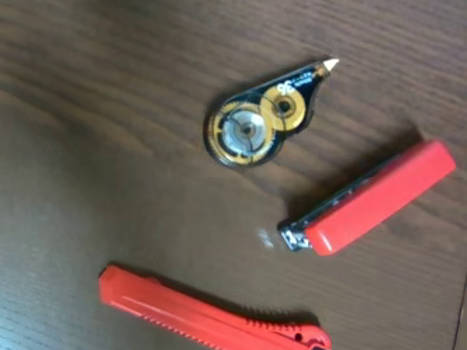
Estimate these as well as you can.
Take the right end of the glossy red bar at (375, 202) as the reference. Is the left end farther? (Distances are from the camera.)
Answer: no
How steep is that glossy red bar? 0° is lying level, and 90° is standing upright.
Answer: 6 degrees
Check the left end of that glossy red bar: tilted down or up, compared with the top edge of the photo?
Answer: down
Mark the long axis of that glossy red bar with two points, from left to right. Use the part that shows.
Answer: (312, 247) and (449, 148)
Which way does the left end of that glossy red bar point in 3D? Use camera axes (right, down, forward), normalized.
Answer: [-0.69, 0.51, -0.51]
